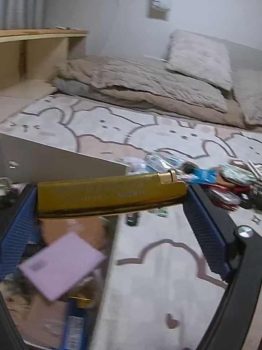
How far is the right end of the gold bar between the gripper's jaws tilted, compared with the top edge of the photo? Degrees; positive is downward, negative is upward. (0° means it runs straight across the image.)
-7

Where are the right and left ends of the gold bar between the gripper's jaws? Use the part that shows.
(186, 184) and (36, 202)

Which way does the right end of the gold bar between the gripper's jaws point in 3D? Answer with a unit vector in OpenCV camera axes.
(0.99, -0.13, 0.08)

